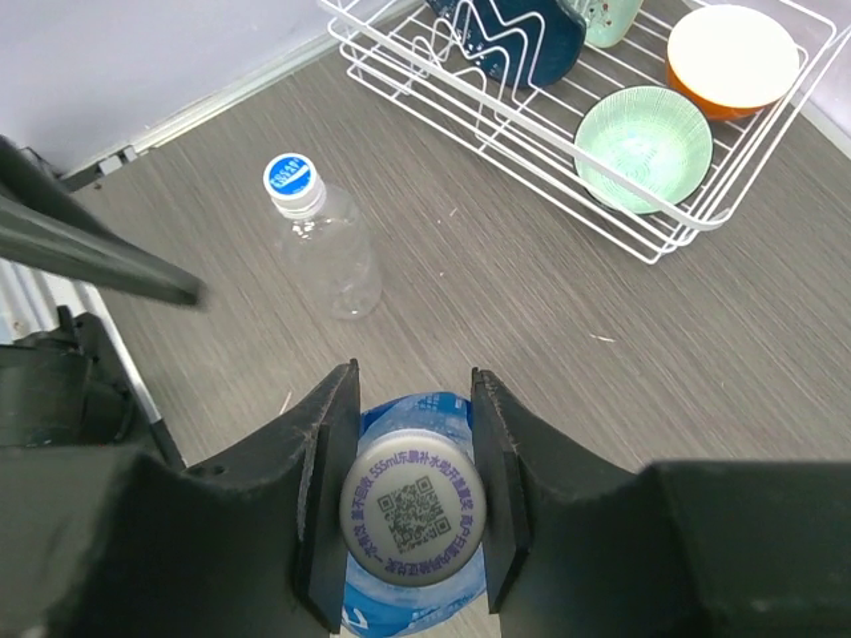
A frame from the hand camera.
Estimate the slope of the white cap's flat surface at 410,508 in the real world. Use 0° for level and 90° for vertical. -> 9°
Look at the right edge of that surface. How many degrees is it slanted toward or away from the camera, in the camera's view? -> Toward the camera by 3°
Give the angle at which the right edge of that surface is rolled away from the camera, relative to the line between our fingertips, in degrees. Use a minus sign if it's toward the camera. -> -1
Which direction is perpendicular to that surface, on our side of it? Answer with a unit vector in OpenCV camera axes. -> x=-0.02, y=-0.13, z=-0.99
